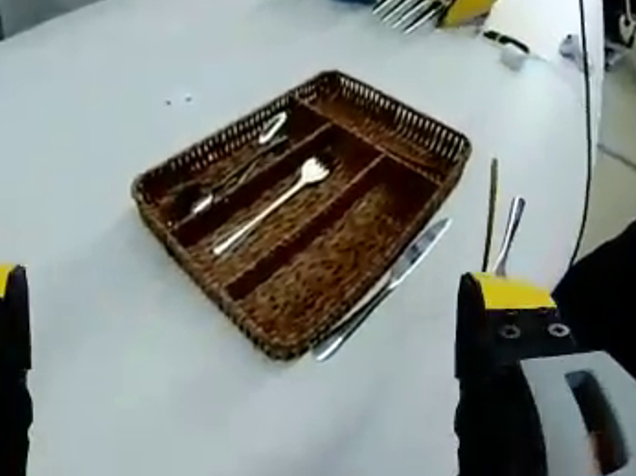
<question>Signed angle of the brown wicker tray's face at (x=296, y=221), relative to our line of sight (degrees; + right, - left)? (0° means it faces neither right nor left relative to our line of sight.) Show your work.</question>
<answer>Normal (right, down, forward): [0.09, -0.54, -0.84]
Result: 4</answer>
